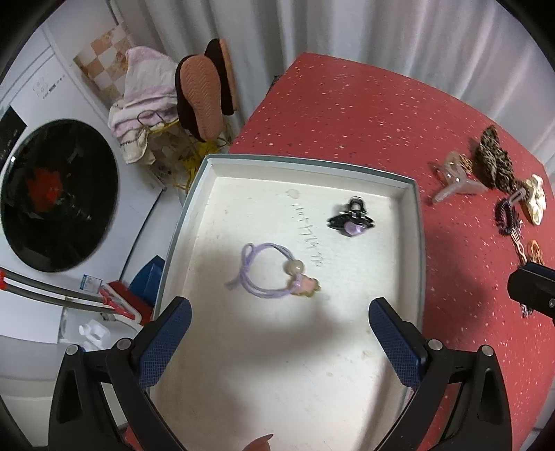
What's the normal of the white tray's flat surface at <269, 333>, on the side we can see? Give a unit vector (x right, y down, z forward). [-0.10, -0.39, -0.92]
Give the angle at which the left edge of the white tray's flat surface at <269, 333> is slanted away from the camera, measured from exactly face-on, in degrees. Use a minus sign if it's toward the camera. 8
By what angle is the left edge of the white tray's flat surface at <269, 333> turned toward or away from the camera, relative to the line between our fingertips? Away by 6 deg
